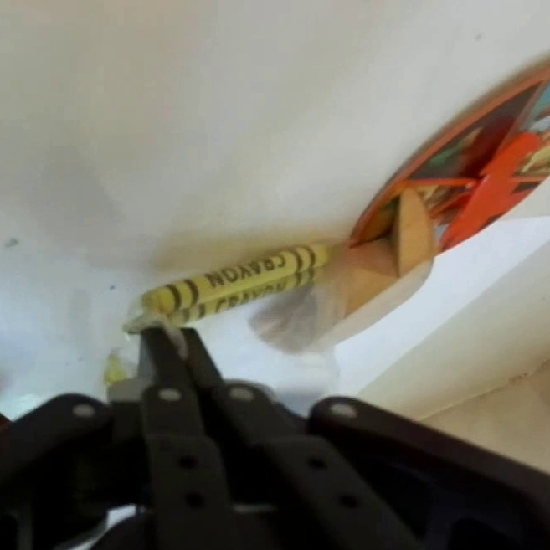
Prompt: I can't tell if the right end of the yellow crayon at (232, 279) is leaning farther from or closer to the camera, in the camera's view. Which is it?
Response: farther from the camera

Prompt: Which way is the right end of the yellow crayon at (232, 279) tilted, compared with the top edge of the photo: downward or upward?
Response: upward

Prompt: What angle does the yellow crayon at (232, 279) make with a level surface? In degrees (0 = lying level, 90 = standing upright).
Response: 4°

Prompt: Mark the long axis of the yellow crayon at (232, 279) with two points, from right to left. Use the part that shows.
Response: (329, 250) and (142, 306)

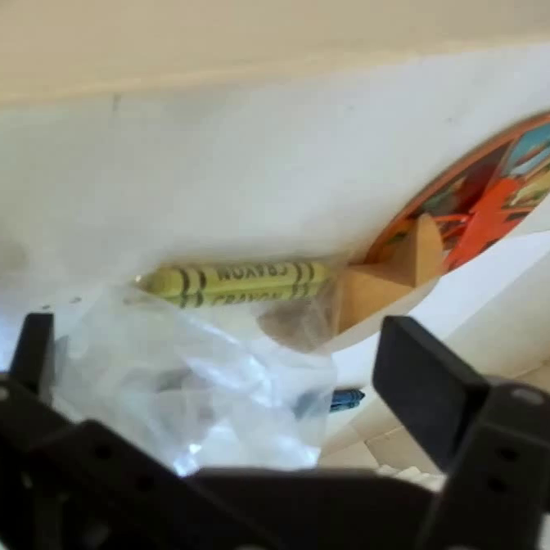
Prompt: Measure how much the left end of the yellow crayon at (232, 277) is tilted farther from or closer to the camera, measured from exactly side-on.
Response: closer to the camera by 47°

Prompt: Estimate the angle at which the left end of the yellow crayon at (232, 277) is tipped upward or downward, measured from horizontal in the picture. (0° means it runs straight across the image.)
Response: downward by 4°

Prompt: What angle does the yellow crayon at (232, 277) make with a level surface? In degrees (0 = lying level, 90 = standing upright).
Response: 0°

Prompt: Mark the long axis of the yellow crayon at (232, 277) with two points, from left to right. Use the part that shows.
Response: (141, 284) and (329, 270)

